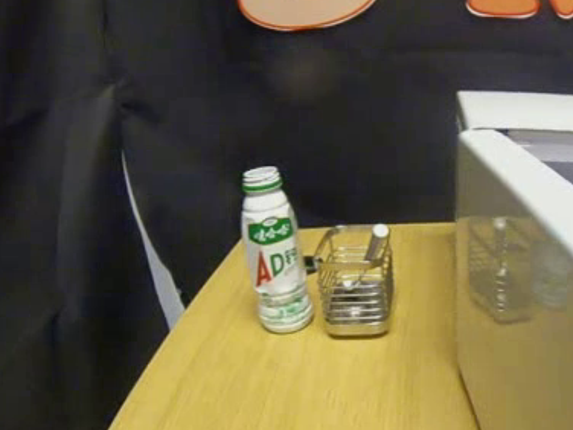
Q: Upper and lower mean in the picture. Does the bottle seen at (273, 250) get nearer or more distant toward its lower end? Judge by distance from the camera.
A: More distant
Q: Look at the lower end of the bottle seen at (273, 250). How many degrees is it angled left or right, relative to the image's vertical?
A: Right by 10 degrees
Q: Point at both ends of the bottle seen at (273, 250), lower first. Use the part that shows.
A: (290, 332) and (261, 167)
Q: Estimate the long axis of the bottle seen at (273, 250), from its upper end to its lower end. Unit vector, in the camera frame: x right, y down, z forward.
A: x=0.13, y=0.95, z=0.27
